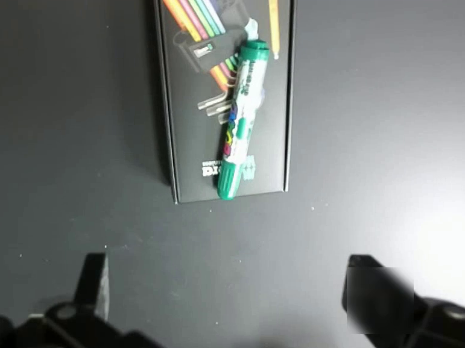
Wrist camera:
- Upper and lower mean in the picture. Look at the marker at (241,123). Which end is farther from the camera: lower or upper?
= lower
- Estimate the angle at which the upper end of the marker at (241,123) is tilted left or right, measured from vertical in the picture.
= right by 12 degrees
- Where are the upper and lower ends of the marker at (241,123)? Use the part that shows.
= (259,39) and (225,199)
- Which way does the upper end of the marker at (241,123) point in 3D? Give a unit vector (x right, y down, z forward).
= x=0.19, y=-0.91, z=-0.37
